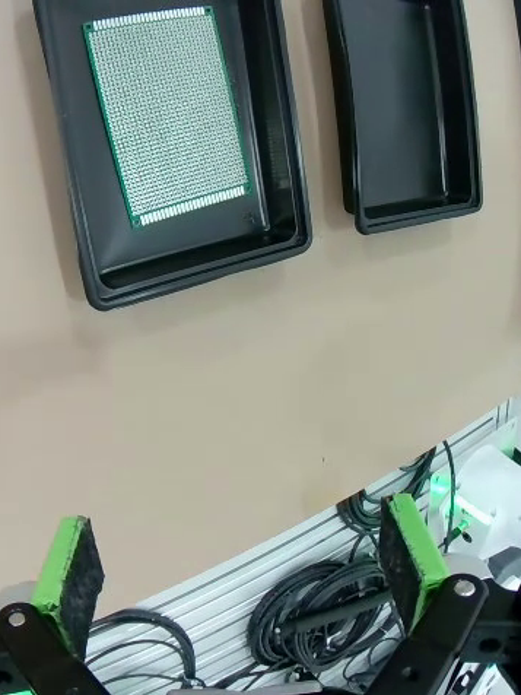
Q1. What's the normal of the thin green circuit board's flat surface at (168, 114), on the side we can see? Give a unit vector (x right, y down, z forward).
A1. x=0.54, y=0.24, z=-0.81

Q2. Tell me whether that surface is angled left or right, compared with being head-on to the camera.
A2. right

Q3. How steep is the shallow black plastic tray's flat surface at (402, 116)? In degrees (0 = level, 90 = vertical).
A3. 1°

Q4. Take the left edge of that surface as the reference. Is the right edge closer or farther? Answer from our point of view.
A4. farther

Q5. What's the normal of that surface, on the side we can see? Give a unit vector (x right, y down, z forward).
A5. x=0.52, y=0.25, z=-0.82

